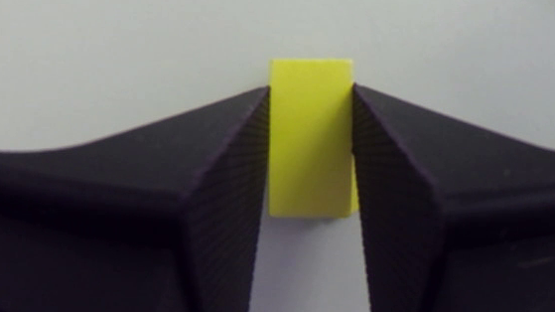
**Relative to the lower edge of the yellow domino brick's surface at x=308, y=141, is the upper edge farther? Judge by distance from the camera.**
No

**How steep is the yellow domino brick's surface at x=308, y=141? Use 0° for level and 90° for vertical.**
5 degrees

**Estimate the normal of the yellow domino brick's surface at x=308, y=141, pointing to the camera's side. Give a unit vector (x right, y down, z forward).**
(-0.04, 0.23, -0.97)

